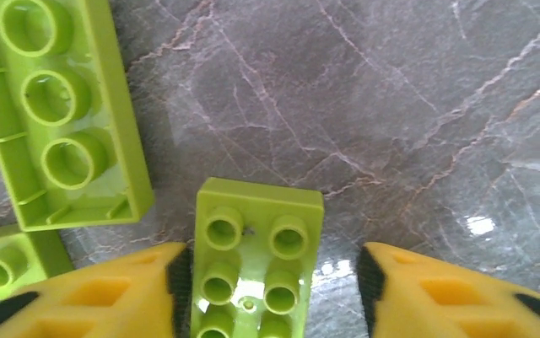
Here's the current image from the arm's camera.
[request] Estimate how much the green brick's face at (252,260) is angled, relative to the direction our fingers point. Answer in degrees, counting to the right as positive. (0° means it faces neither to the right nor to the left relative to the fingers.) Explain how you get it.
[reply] Normal (right, down, forward): x=-0.08, y=0.35, z=-0.93
Fingers: x=0.01, y=-0.53, z=0.85
Result: -4
